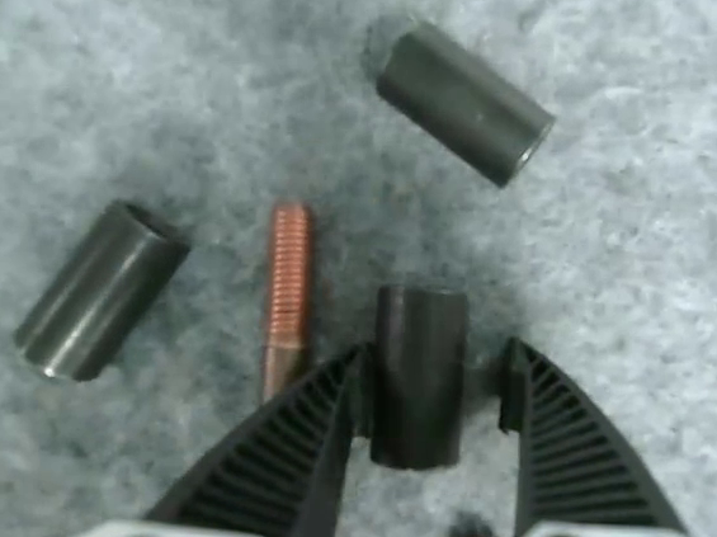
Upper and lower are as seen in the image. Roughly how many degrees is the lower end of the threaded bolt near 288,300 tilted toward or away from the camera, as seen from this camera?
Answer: 3° toward the camera
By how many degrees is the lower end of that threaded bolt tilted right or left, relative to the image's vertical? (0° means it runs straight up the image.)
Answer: 3° left
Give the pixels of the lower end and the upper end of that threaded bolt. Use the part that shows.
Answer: 282,401 and 294,203
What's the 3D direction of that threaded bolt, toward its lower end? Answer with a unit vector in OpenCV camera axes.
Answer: x=-0.04, y=0.99, z=-0.11
